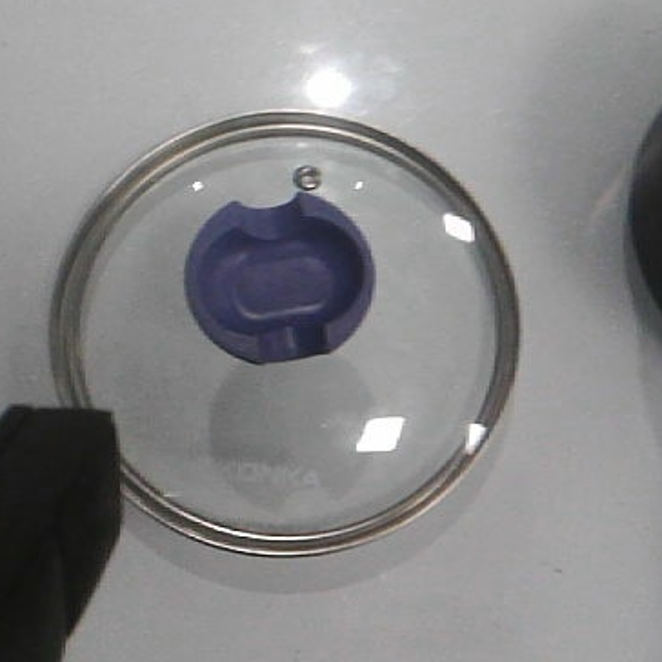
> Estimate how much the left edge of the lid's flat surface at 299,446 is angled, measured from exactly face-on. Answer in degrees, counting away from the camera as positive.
3
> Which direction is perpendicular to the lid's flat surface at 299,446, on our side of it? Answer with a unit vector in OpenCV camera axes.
x=-0.02, y=-0.25, z=-0.97
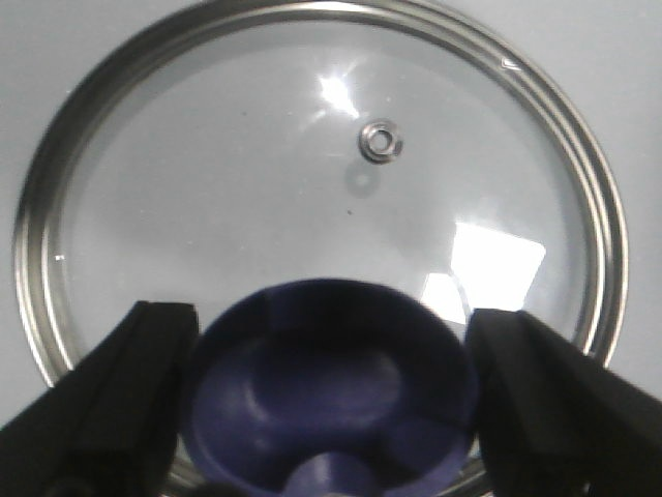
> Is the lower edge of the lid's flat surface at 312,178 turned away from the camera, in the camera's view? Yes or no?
Yes.
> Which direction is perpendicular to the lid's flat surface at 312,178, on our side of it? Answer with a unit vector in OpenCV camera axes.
x=0.01, y=0.35, z=-0.94
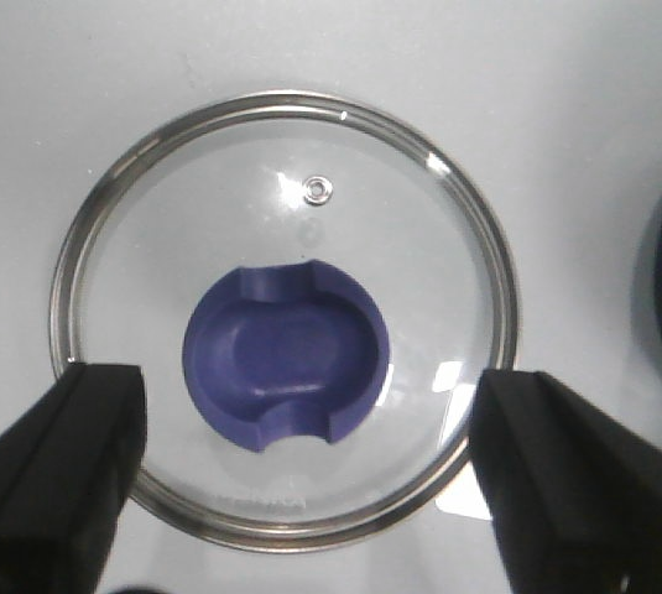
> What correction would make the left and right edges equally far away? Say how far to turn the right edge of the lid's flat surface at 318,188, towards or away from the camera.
Turn it towards the camera by 2 degrees.
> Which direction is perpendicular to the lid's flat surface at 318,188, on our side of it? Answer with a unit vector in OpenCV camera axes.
x=0.06, y=0.14, z=-0.99
